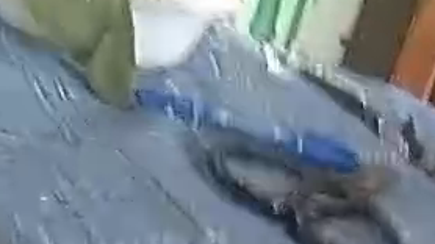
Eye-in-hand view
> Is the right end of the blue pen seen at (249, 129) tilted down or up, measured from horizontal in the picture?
down
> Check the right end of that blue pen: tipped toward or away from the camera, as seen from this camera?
away
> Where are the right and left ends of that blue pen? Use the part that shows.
(361, 168) and (135, 95)
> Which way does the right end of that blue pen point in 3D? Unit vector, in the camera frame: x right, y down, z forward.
[0.85, 0.21, 0.48]
